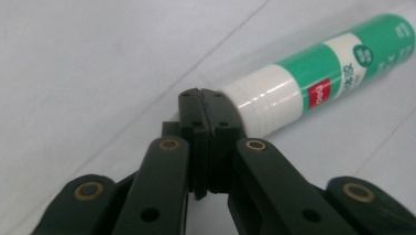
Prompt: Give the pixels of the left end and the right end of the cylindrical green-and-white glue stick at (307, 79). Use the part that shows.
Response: (234, 116) and (411, 26)

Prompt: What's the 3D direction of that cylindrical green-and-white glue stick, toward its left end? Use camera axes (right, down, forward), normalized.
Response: [-0.87, 0.44, -0.22]

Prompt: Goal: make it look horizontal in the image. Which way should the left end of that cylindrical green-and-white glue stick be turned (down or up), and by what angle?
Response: turn it 27 degrees up

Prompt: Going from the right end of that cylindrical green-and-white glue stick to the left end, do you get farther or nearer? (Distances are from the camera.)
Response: nearer

